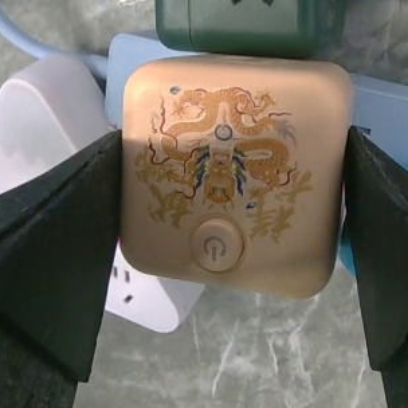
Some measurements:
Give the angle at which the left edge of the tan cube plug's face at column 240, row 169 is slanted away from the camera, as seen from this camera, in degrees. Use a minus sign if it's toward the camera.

9

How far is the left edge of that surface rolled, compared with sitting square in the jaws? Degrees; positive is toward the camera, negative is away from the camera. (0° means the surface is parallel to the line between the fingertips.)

-7

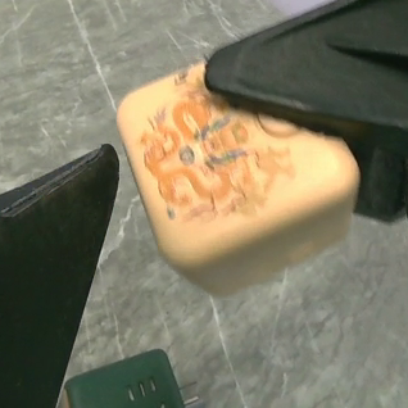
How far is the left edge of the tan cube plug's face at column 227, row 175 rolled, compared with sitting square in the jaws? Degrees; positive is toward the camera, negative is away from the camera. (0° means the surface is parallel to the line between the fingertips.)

-2

